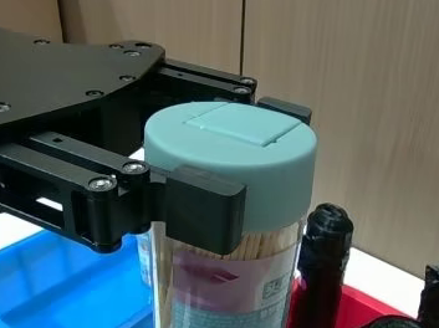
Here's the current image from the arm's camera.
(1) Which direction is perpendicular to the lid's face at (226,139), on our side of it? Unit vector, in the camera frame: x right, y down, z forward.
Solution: [0.03, -0.88, -0.48]
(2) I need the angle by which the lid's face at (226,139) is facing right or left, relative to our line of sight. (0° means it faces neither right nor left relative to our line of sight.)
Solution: 6 degrees right
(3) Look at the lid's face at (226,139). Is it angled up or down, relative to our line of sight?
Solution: Up
